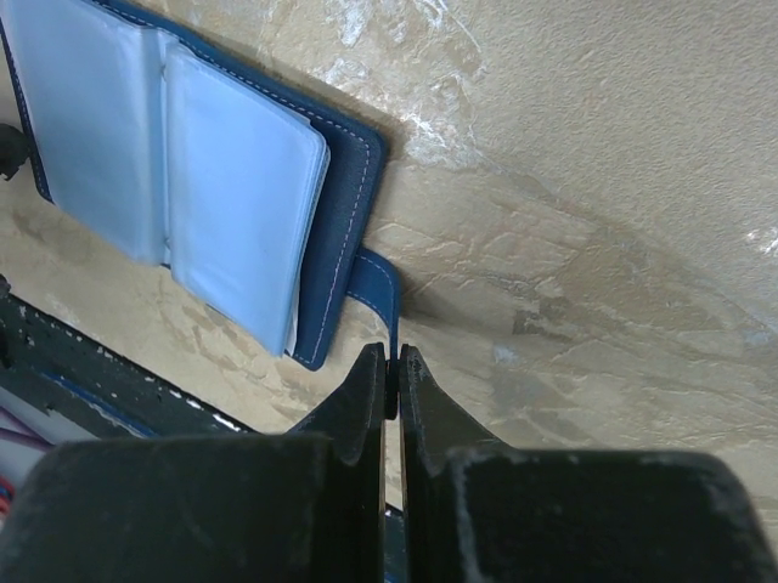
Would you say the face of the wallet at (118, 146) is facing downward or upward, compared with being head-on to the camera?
downward
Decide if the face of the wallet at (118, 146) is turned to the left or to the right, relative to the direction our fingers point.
to the left
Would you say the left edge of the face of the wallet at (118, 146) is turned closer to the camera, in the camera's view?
no
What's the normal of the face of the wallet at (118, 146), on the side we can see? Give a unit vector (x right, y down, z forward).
[-0.48, 0.47, -0.74]
